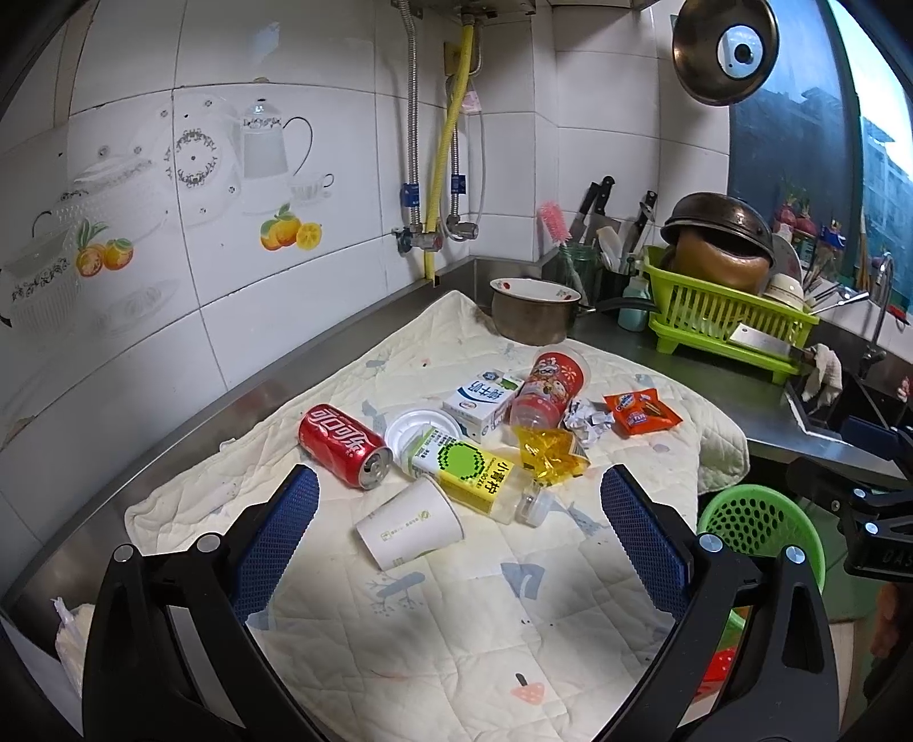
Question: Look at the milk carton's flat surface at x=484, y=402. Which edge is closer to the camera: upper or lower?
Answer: Lower.

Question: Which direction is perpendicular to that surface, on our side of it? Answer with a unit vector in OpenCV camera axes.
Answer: (-0.01, -0.85, -0.53)

